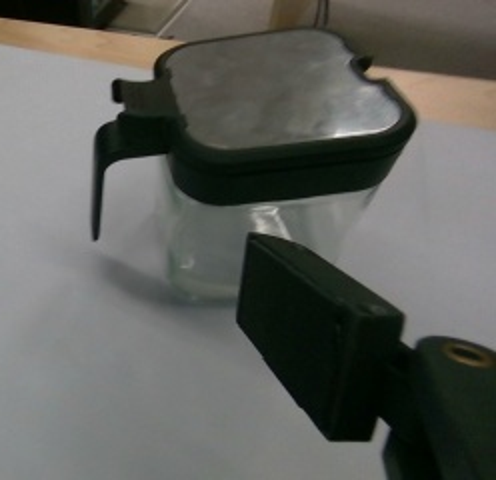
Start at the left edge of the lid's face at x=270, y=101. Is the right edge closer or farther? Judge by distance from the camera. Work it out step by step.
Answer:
Normal (right, down, forward): [0.18, -0.61, -0.77]
Result: farther
